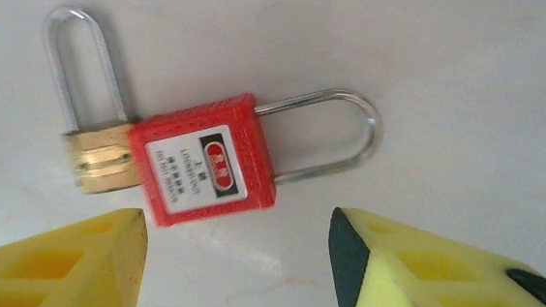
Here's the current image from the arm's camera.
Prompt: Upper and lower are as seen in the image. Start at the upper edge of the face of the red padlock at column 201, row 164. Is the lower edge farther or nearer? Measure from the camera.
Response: Farther

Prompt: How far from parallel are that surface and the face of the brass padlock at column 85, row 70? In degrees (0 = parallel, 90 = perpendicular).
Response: 0°

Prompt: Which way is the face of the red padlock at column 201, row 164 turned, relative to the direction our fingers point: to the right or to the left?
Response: Left

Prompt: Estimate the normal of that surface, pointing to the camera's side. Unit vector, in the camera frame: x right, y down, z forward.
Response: [-0.05, 0.33, -0.94]

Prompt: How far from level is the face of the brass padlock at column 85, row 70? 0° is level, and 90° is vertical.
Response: 0°

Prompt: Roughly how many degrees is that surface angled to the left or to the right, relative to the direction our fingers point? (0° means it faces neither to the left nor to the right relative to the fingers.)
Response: 8° left

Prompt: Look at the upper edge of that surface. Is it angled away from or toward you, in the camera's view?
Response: Toward

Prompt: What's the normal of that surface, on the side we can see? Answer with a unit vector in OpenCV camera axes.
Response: [-0.05, 0.33, -0.94]

